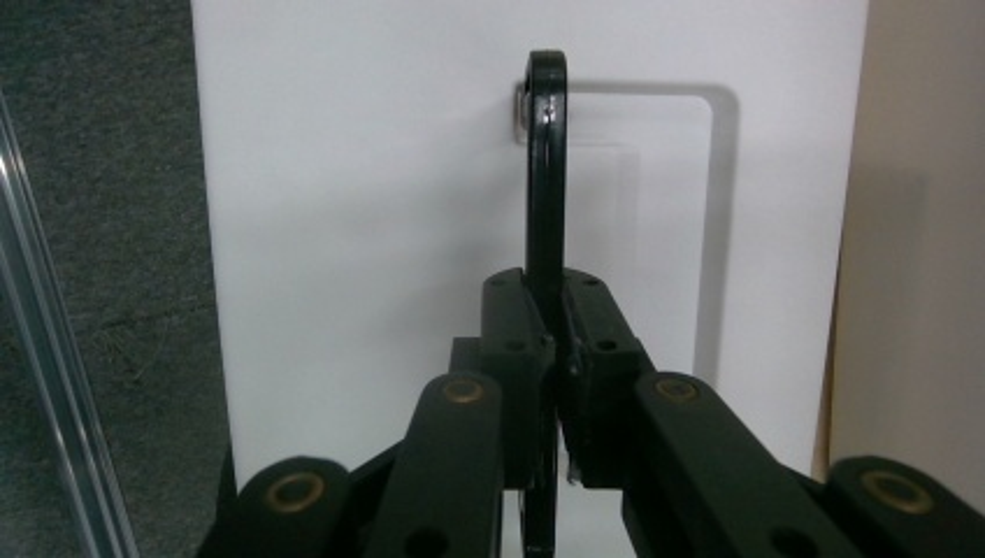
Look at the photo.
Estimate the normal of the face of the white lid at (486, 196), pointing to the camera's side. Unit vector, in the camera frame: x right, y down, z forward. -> [0.05, 0.20, -0.98]
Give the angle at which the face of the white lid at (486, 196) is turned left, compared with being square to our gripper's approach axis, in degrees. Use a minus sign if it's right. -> -3
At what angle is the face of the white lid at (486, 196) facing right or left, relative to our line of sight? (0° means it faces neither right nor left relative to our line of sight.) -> 2 deg right
